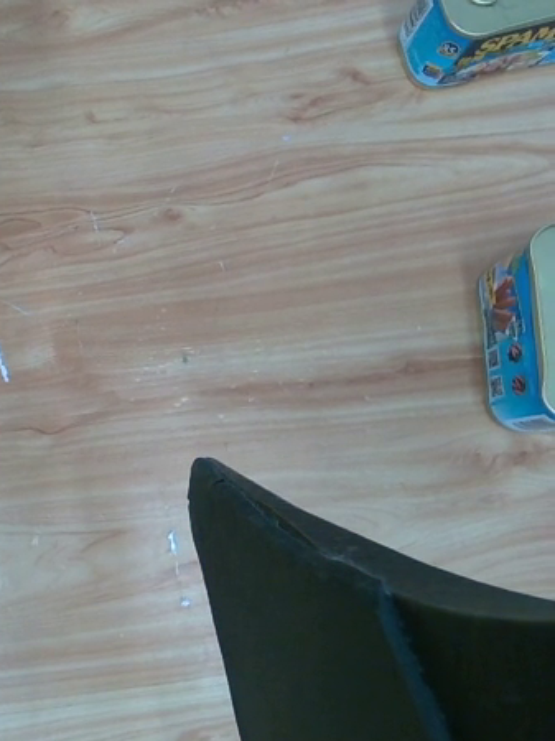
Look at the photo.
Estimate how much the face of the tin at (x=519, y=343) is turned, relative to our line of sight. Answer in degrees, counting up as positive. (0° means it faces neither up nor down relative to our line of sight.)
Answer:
3
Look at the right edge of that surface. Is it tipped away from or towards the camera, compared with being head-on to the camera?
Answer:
towards the camera
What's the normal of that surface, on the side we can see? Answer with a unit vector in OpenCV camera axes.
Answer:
[-0.96, -0.01, -0.27]
